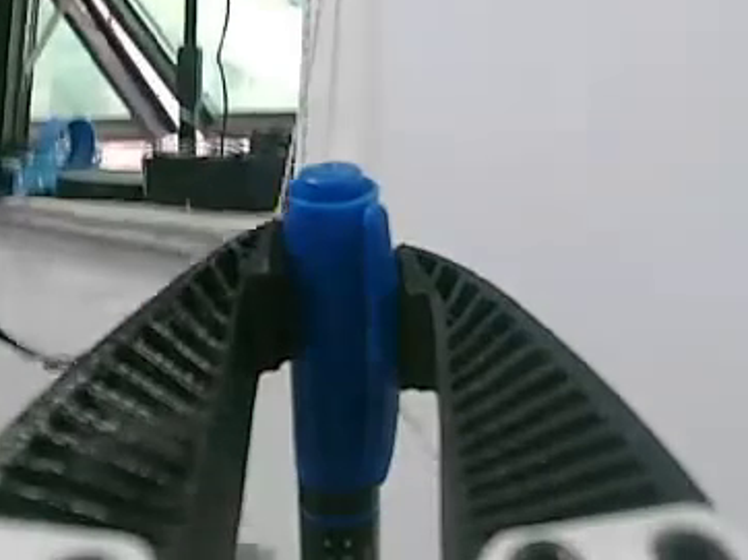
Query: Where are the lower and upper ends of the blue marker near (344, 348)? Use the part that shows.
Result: (343, 557) and (345, 164)
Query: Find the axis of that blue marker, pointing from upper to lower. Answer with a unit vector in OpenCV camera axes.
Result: [-0.01, 0.88, 0.47]
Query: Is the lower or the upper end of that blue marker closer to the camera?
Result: upper
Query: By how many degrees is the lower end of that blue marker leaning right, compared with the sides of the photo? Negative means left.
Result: 0
